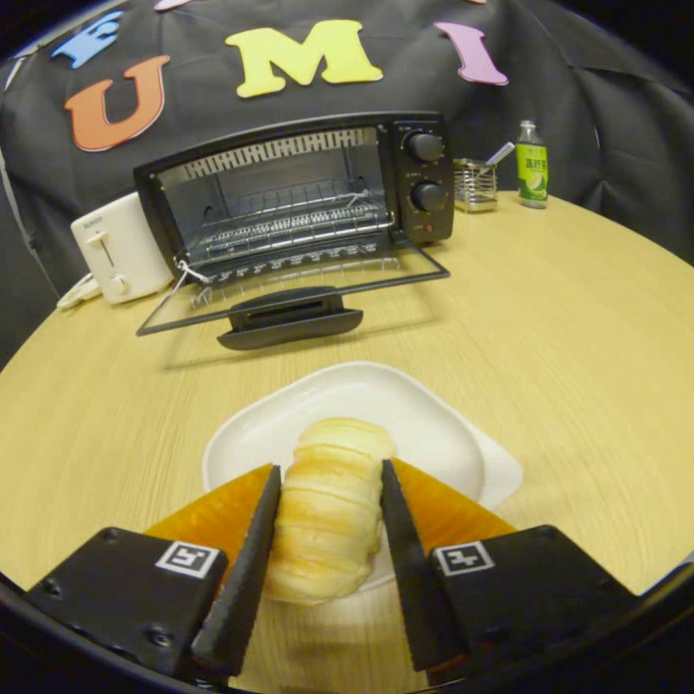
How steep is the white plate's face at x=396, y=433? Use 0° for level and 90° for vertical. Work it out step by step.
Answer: Normal (right, down, forward): (-0.15, -0.75, -0.65)
Up: (-0.14, -0.75, -0.64)
Result: 1°
